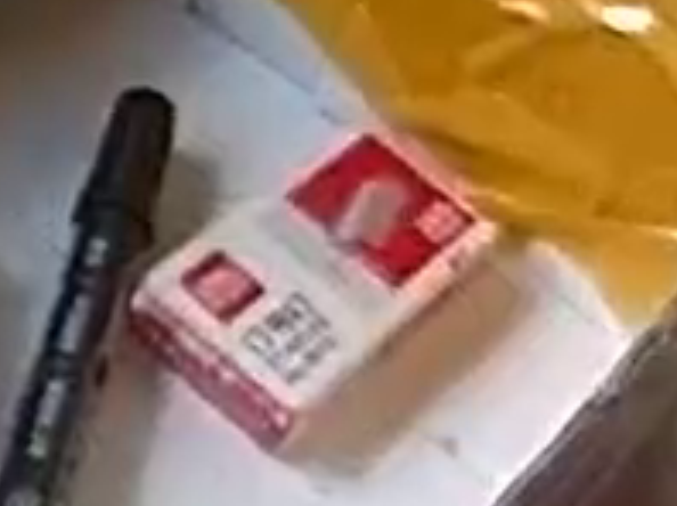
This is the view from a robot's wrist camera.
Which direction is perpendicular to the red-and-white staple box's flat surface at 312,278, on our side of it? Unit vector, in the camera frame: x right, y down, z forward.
x=0.28, y=-0.64, z=-0.72

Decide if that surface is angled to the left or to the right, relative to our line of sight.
right

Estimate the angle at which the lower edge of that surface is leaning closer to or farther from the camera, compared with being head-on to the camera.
closer by 41 deg

